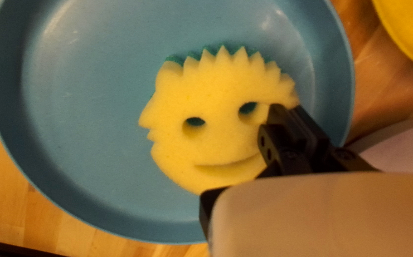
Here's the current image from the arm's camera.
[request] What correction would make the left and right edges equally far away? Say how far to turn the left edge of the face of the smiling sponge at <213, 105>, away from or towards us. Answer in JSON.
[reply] {"turn": "away", "degrees": 5}
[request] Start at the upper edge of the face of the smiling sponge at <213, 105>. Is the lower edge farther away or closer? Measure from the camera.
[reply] farther away
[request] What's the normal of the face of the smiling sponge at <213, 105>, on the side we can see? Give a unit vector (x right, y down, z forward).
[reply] (0.05, 0.45, -0.89)
